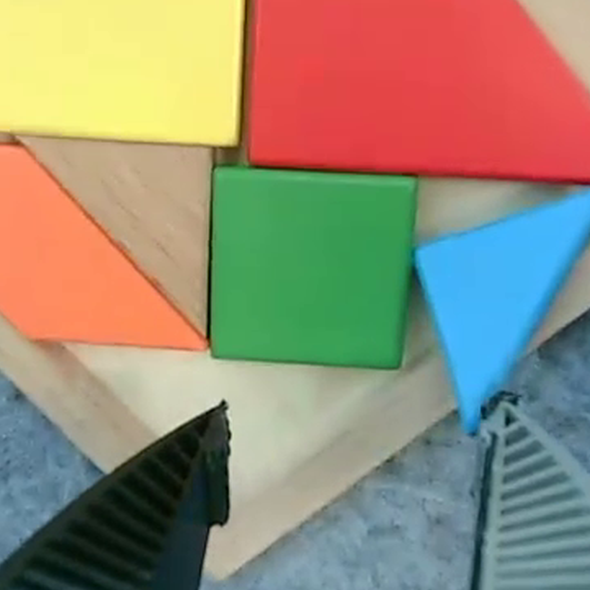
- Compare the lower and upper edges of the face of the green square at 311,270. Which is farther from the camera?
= The lower edge
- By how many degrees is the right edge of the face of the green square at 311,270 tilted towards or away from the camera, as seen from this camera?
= 1° towards the camera
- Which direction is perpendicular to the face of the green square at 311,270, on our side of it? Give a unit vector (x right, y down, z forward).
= (-0.04, 0.25, -0.97)
